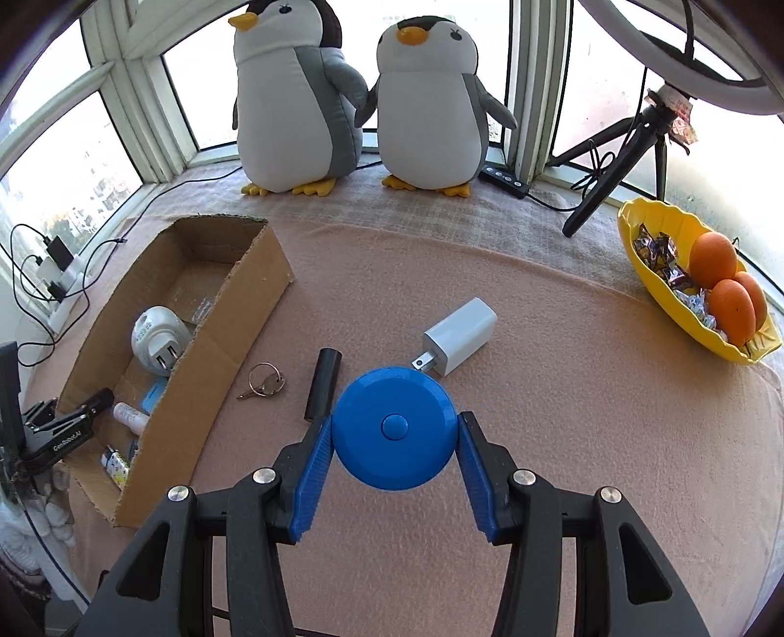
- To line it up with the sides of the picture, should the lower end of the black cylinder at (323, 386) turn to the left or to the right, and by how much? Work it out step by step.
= Ends: lower (313, 423); upper (333, 348)
Result: Turn it 15 deg right.
